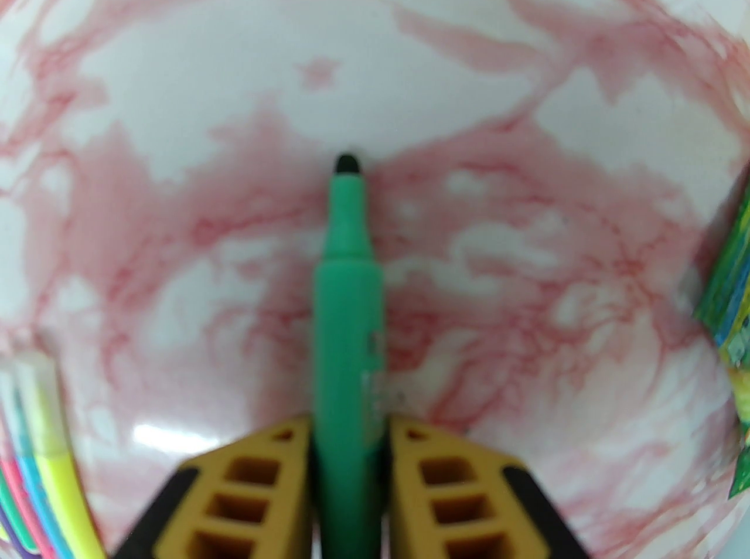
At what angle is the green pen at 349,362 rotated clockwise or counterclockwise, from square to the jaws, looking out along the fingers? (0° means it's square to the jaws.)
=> 0 degrees
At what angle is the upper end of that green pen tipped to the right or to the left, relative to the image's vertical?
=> left by 1 degree
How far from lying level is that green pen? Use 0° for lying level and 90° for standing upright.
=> 11 degrees
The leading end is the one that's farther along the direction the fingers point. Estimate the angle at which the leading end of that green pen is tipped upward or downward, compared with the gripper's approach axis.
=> up by 53 degrees
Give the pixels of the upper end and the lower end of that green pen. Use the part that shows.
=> 347,154 and 352,558
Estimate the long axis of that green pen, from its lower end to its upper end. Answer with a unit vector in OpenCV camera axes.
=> (-0.02, -1.00, 0.07)
